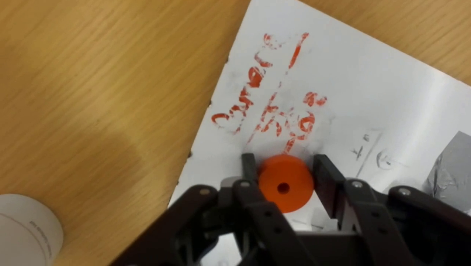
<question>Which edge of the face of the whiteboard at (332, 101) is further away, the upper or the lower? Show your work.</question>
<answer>Normal (right, down, forward): x=0.03, y=0.28, z=-0.96
Result: lower</answer>
